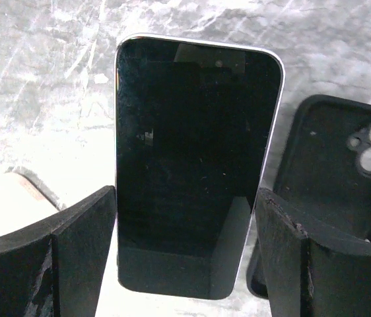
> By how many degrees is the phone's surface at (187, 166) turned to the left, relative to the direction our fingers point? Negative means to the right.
1
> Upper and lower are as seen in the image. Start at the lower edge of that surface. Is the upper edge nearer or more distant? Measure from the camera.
nearer
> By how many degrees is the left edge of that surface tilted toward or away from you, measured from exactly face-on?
3° away
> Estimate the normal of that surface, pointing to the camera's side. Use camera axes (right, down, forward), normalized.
(-0.06, 0.38, -0.92)
